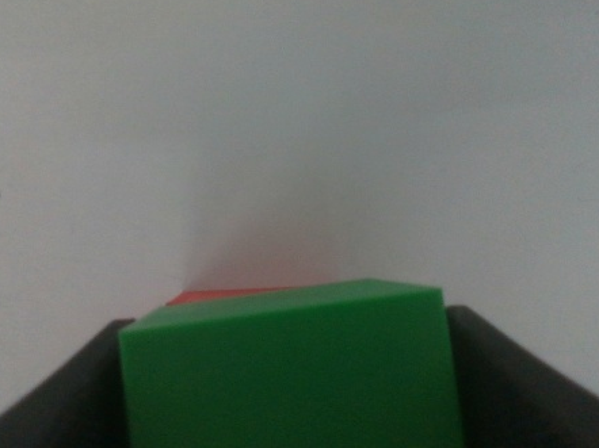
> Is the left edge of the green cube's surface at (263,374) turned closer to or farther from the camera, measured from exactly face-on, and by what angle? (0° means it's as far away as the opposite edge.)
Closer to the camera by 5°
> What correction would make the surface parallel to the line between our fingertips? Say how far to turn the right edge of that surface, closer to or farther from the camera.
Turn it closer to the camera by 7°
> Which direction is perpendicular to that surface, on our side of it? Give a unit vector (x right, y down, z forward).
(0.14, -0.12, -0.98)
